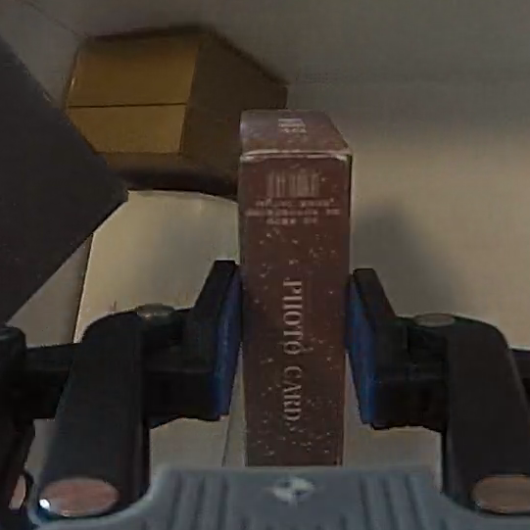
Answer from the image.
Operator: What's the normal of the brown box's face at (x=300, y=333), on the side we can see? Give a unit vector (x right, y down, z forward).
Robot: [-0.05, 0.32, -0.95]
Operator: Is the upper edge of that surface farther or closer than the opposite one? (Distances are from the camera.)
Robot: Closer.
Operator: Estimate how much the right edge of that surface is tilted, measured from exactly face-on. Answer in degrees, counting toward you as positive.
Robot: 0
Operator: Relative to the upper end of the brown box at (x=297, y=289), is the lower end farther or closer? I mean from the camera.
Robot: Farther.
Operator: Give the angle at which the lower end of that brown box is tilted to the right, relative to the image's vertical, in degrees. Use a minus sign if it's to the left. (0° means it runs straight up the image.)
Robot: -2
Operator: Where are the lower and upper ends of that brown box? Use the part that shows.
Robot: (x=291, y=466) and (x=302, y=111)
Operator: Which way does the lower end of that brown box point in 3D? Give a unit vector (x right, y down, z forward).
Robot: [-0.02, 0.94, 0.34]
